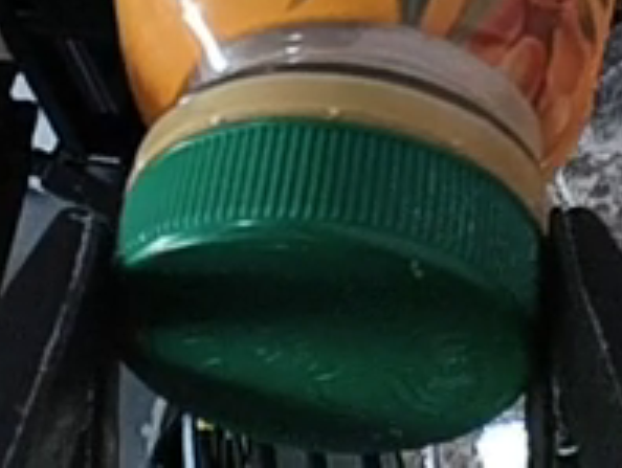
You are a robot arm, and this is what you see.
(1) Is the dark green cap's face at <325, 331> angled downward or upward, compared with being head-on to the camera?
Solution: down
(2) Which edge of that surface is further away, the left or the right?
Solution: left
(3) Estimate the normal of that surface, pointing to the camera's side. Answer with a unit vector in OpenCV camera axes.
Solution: x=-0.14, y=0.70, z=-0.69
